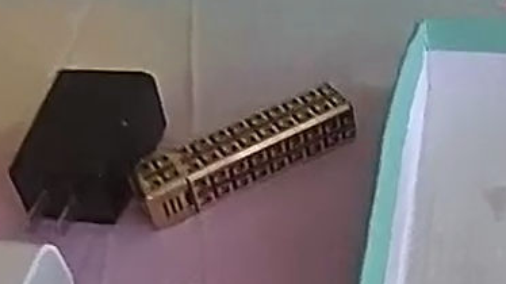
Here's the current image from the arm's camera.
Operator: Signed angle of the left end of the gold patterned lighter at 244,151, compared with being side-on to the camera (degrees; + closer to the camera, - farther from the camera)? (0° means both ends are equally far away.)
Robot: 13
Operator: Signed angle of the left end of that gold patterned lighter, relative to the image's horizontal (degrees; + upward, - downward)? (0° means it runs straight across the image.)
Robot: -23
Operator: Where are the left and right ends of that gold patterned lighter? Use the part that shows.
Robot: 139,198 and 351,107
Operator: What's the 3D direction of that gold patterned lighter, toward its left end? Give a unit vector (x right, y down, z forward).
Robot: x=-0.90, y=0.38, z=-0.24
